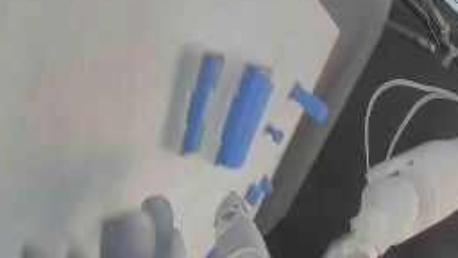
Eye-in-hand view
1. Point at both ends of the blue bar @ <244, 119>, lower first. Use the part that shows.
<227, 166> and <262, 71>
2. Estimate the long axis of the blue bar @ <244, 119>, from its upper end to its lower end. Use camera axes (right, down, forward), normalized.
(-0.35, 0.86, 0.38)
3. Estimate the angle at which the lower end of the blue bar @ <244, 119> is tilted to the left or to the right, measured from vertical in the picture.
left by 20 deg
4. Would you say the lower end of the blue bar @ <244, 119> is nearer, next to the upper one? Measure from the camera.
no
